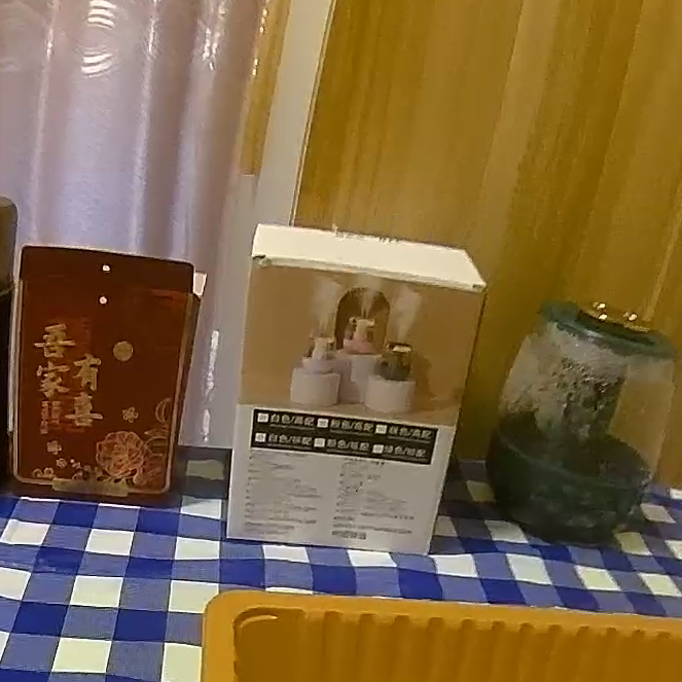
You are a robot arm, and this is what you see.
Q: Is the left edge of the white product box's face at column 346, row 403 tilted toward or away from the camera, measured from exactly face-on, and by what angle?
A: toward by 4°
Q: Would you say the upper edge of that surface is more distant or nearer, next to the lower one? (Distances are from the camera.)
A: nearer
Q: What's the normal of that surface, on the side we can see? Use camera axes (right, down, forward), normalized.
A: [0.05, 0.28, -0.96]
